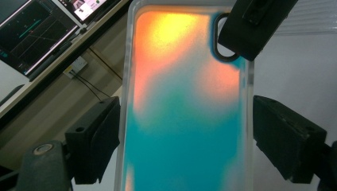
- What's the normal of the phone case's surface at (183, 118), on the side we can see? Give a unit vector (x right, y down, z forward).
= (-0.05, -0.23, -0.97)
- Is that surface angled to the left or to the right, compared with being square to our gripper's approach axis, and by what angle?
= 3° to the left
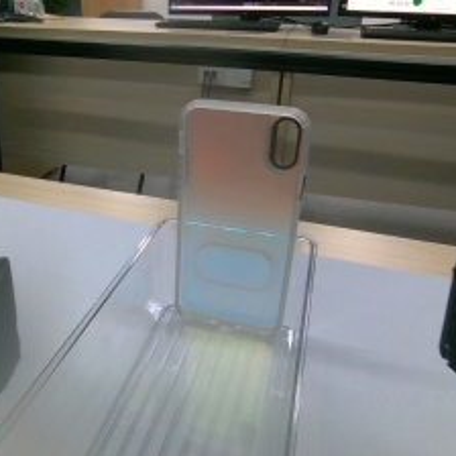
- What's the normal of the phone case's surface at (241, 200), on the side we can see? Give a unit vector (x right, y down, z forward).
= (-0.18, 0.42, -0.89)
